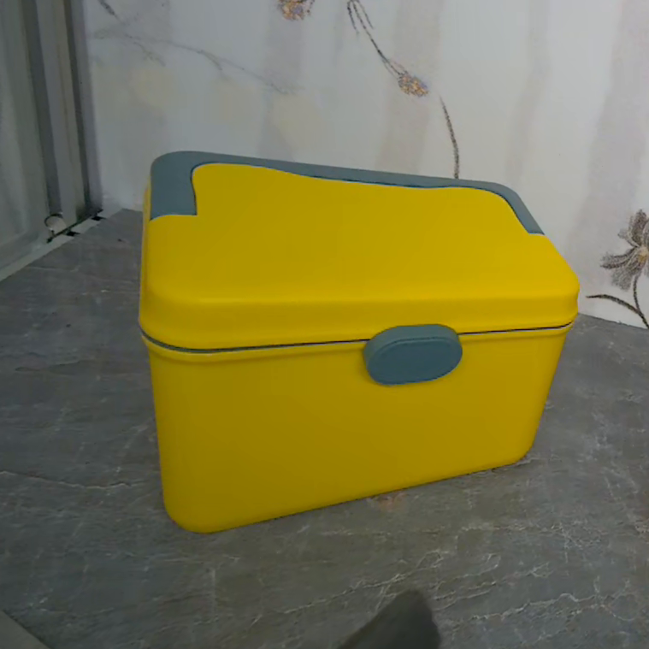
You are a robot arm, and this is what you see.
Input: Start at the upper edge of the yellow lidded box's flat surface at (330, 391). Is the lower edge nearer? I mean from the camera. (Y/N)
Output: N
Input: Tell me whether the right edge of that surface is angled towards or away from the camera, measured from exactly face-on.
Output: Away from the camera.
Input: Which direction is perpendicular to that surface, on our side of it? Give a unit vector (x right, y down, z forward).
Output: x=0.15, y=0.60, z=-0.78
